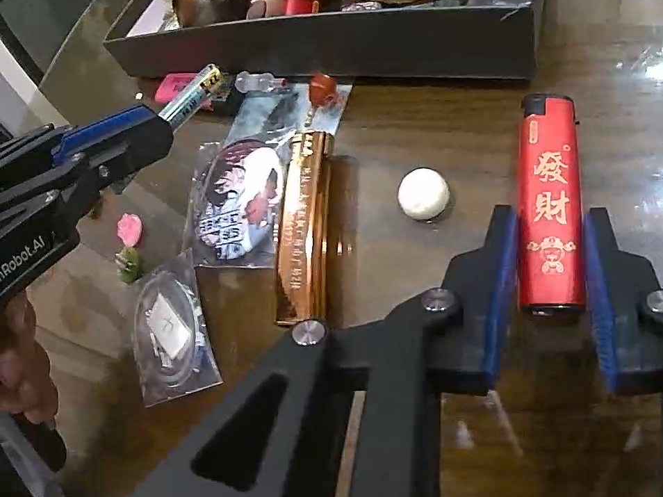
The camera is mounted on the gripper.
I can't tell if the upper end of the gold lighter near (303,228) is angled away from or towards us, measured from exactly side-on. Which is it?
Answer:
away
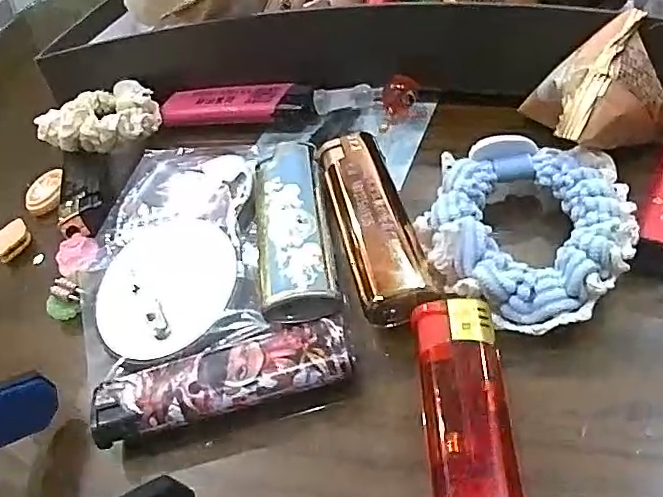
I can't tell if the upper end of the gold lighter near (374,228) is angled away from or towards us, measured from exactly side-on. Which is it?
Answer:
away
